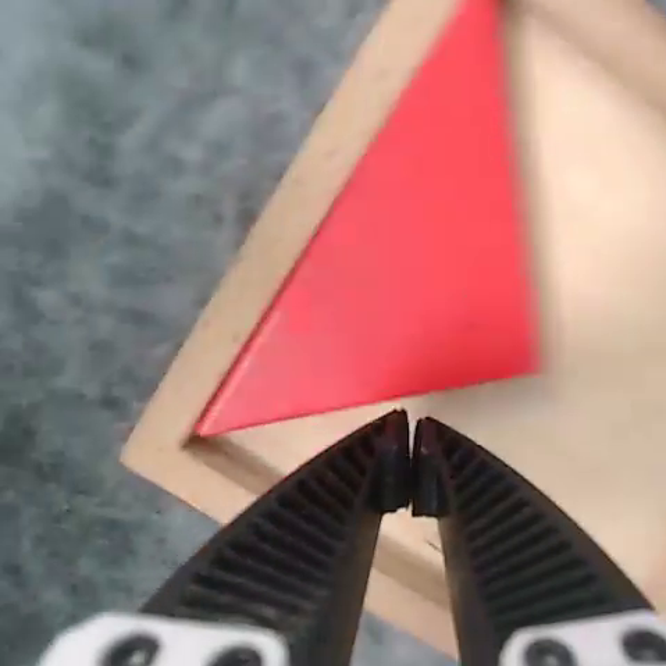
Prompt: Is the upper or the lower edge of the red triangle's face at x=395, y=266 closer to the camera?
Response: the upper edge

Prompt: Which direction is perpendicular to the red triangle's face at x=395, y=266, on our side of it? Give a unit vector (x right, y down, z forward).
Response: [-0.23, 0.26, -0.94]

